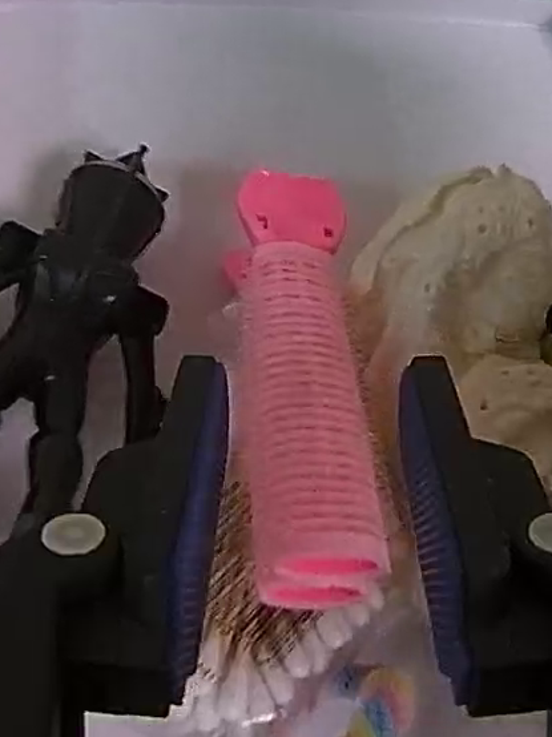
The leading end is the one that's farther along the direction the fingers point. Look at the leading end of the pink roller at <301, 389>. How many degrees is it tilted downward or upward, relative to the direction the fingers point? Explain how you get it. Ends: upper <279, 167>; lower <324, 608>
Axis, lower to upper (right, down, forward): x=-0.06, y=-0.77, z=0.64
Fingers: x=0.02, y=-0.49, z=0.87
Result: 21° upward
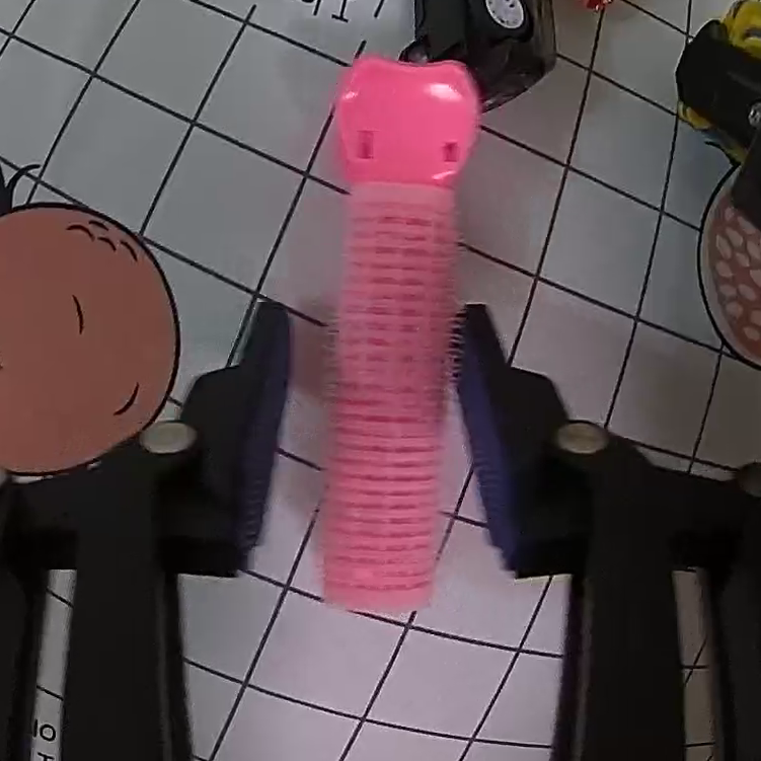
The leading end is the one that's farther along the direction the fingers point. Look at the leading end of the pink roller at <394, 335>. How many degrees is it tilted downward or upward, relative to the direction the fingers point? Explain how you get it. Ends: upper <405, 57>; lower <378, 610>
Axis, lower to upper (right, down, forward): x=0.05, y=-0.99, z=-0.09
Fingers: x=-0.03, y=-0.58, z=0.82
Result: 60° upward
